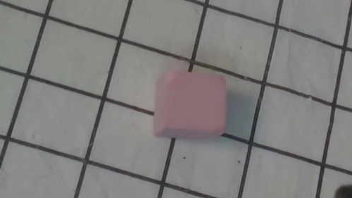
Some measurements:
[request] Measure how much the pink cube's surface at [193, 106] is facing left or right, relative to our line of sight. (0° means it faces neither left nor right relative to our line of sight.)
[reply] 14 degrees right
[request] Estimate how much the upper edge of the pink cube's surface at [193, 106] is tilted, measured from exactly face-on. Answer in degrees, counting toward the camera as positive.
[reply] -11
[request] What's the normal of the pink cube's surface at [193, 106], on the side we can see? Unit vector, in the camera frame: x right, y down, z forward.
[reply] [0.22, -0.19, -0.96]
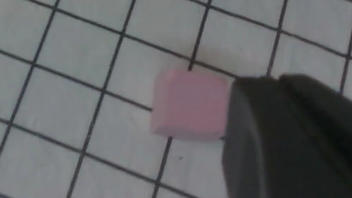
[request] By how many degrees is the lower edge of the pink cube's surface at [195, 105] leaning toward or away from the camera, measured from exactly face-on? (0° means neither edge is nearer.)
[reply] 10 degrees toward
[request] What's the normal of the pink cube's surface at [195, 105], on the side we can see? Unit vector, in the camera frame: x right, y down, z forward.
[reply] [0.24, -0.18, -0.95]
